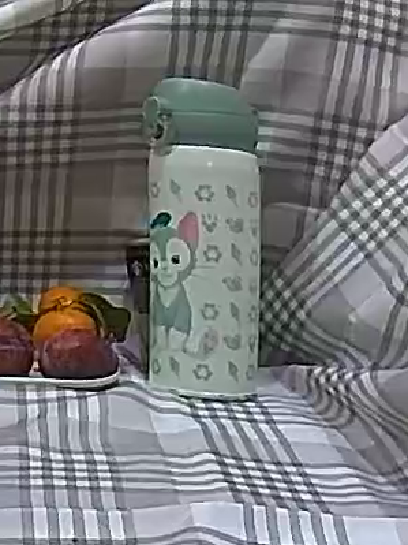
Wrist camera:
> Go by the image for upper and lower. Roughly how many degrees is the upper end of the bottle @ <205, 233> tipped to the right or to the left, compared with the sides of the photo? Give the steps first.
Ends: upper <196, 74>; lower <206, 395>
Result: 2 degrees left
